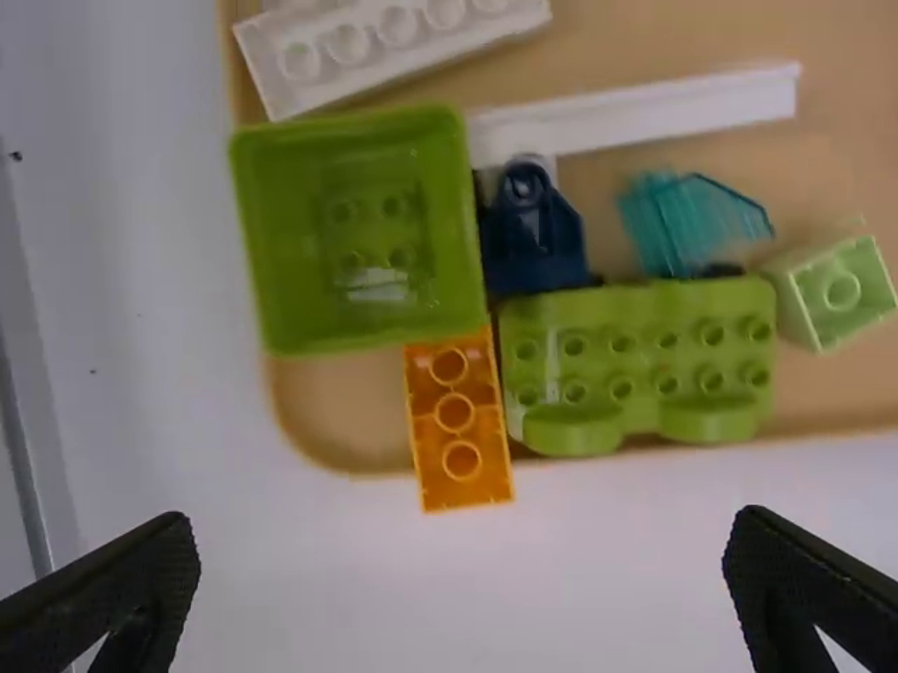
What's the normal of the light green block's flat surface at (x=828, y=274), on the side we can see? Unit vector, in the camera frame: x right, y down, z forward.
[0.01, 0.18, -0.98]
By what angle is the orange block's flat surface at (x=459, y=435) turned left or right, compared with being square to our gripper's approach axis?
right by 2 deg
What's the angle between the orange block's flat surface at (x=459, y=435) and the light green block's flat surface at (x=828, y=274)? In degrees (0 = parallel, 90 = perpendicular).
12 deg
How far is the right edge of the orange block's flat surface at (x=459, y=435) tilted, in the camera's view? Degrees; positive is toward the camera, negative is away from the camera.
-2
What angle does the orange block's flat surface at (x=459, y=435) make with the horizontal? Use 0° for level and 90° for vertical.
11 deg
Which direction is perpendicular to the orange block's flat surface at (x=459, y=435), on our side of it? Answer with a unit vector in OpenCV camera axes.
[0.01, -0.03, -1.00]
